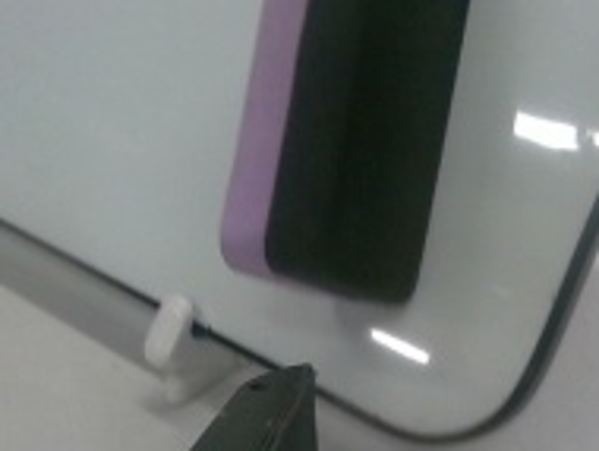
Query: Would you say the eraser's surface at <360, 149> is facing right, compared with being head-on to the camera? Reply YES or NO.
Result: YES
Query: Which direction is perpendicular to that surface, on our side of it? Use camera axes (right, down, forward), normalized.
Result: x=0.62, y=0.03, z=-0.79
